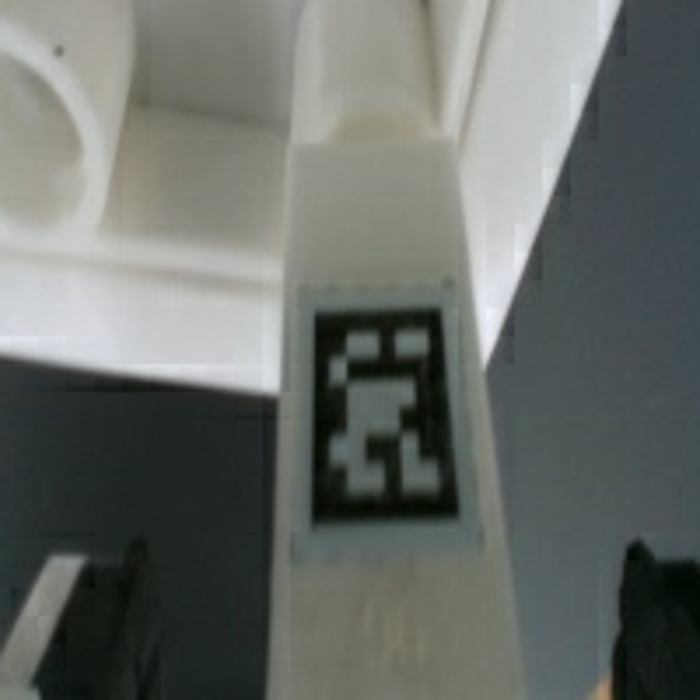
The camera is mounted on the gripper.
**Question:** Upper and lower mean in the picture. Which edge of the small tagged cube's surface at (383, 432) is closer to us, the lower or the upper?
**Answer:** the lower edge

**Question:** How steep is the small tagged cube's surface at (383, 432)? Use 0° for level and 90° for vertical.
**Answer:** 87 degrees

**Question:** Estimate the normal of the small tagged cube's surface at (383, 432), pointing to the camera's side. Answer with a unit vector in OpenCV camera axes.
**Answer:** x=0.01, y=-0.56, z=-0.83

